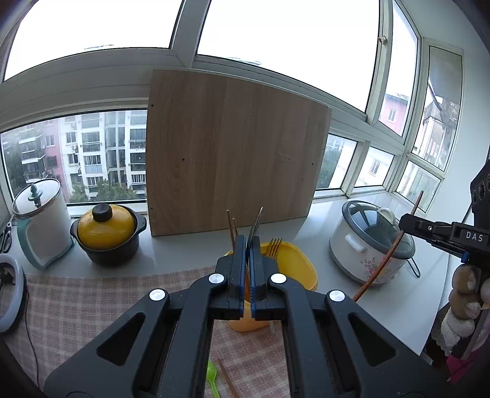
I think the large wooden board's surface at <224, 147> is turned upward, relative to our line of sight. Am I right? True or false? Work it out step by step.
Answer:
Normal (right, down, forward): (0.43, 0.42, -0.80)
Result: False.
